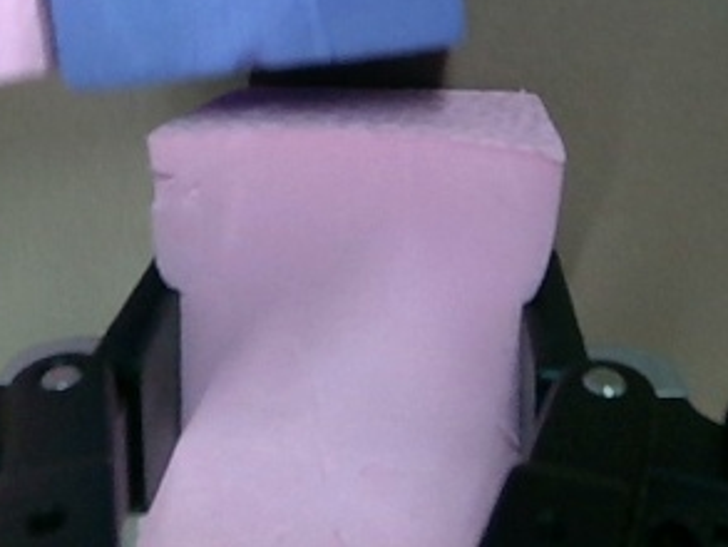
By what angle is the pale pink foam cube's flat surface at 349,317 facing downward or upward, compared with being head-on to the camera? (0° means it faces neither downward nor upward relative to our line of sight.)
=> down by 21 deg
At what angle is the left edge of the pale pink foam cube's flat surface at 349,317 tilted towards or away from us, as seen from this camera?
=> away by 7 deg
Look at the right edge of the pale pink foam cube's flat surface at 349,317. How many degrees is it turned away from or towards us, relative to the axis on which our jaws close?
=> towards by 2 deg
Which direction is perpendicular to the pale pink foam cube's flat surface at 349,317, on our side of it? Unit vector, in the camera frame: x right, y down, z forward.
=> (-0.09, 0.32, -0.94)
